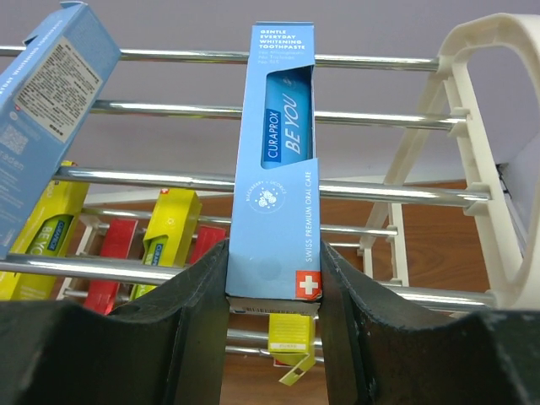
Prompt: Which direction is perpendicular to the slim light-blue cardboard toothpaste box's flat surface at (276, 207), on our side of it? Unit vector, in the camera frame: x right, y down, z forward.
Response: x=-0.03, y=-0.49, z=-0.87

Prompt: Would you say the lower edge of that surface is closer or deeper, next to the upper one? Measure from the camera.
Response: Closer

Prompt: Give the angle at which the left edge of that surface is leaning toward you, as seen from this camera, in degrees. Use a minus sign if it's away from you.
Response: -1

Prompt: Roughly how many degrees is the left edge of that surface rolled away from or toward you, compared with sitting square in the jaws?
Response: 1° away

